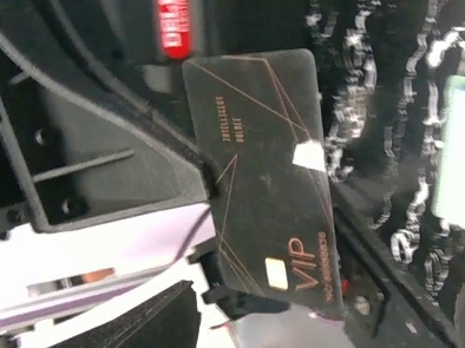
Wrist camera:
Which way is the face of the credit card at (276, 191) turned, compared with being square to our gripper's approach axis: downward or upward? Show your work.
Normal (right, down, forward): [-0.62, 0.19, -0.76]
Fingers: [0.12, -0.70, 0.70]
Result: Upward
